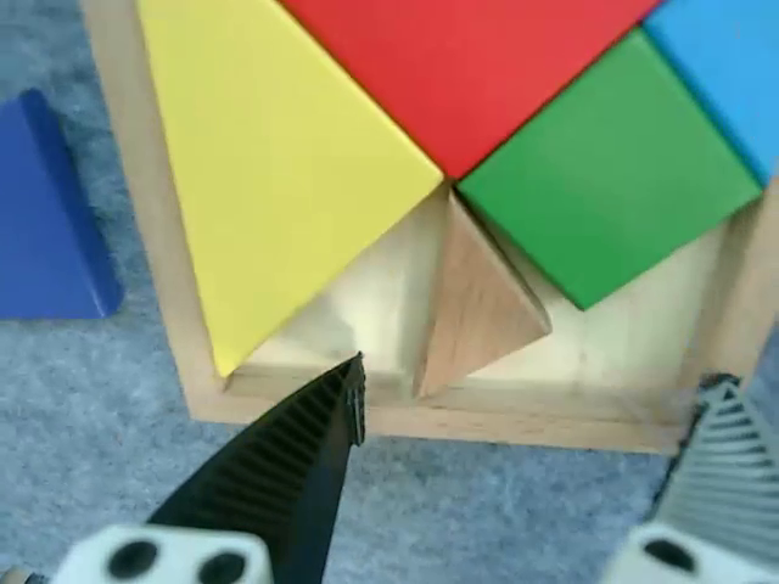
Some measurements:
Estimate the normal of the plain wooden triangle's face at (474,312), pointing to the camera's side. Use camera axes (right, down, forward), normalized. (-0.14, 0.50, -0.86)
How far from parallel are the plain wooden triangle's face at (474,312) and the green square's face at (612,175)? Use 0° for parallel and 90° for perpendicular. 1 degree
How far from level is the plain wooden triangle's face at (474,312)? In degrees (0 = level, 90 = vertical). 2 degrees
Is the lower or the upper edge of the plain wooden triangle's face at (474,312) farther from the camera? Lower
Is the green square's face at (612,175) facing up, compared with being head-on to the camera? Nope
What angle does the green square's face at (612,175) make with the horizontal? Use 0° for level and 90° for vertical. 1 degree
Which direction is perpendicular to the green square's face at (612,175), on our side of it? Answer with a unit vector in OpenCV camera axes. (-0.13, 0.50, -0.86)
